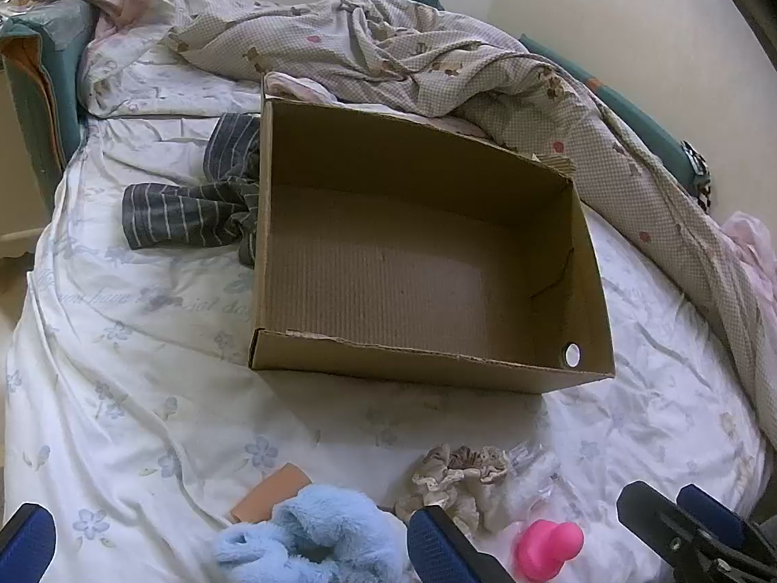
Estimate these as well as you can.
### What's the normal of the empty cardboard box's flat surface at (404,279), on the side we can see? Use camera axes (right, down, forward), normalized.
x=0.35, y=-0.41, z=-0.85

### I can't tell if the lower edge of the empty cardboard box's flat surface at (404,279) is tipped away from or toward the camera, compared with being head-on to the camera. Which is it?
Toward the camera

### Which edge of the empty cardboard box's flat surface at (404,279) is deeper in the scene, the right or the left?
The right edge

